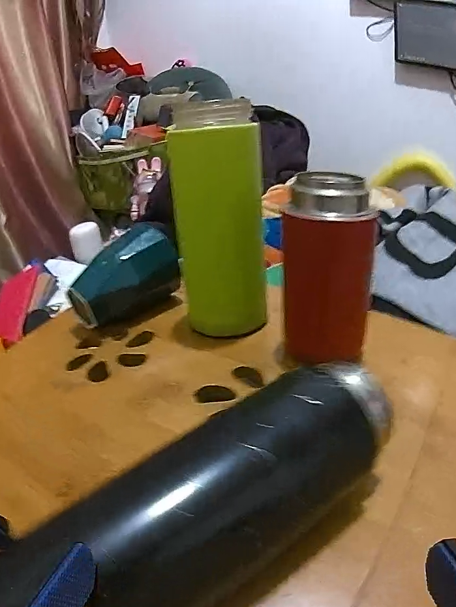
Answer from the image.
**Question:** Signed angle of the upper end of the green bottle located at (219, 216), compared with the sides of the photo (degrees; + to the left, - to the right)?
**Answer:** 4

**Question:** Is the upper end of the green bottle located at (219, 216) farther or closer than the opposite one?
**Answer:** Closer.

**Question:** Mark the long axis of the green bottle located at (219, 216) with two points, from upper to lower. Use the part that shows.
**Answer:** (211, 99) and (229, 336)

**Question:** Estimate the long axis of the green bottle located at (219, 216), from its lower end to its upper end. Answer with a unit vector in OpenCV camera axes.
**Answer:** [-0.08, -0.89, -0.44]

